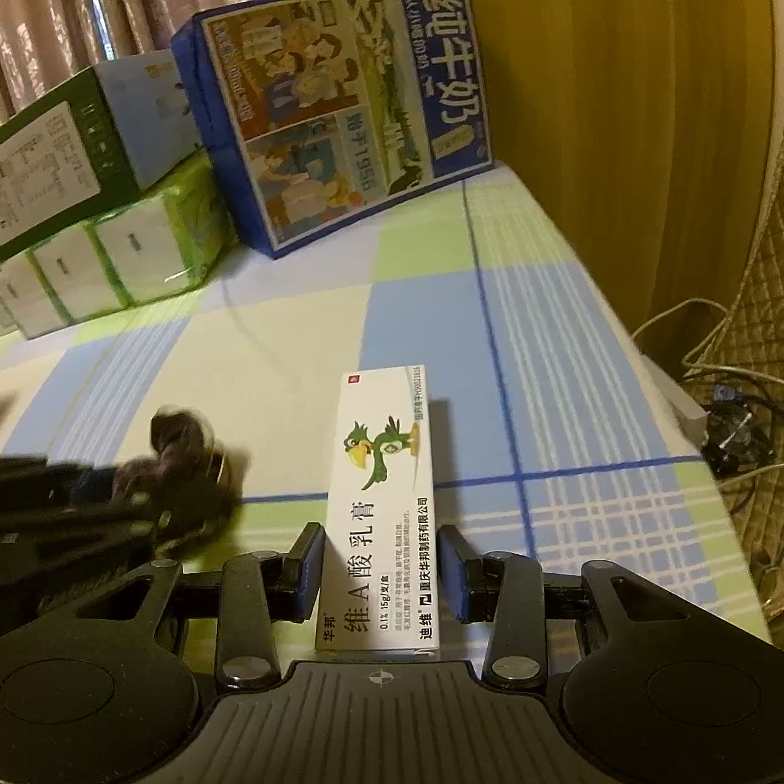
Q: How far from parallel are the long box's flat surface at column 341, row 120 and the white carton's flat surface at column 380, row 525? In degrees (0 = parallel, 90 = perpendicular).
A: 86 deg
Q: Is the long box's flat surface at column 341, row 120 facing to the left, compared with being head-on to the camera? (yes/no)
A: No
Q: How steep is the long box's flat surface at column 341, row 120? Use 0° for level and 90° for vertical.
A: 88 deg
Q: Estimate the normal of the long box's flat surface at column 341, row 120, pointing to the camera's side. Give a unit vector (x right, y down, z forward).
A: (0.59, 0.47, -0.65)
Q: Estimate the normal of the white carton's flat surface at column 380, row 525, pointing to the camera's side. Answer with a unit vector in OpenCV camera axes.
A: (-0.12, -0.69, -0.71)
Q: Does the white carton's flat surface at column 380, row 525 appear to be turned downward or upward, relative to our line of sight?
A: Up
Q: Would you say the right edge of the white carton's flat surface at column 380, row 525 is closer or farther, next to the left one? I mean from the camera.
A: Closer
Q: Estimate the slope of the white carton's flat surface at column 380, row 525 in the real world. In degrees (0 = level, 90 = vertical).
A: 3 deg
